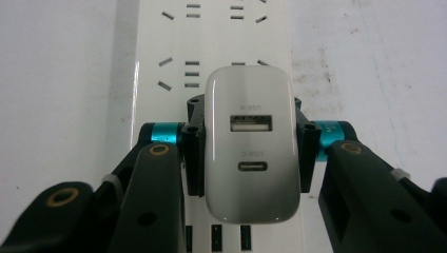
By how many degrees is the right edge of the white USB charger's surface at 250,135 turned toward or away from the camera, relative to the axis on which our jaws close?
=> toward the camera by 1°
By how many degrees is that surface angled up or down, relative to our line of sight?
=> up by 9°
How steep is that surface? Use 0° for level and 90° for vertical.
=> 5°
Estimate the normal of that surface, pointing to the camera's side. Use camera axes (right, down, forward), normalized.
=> x=-0.01, y=-0.19, z=-0.98
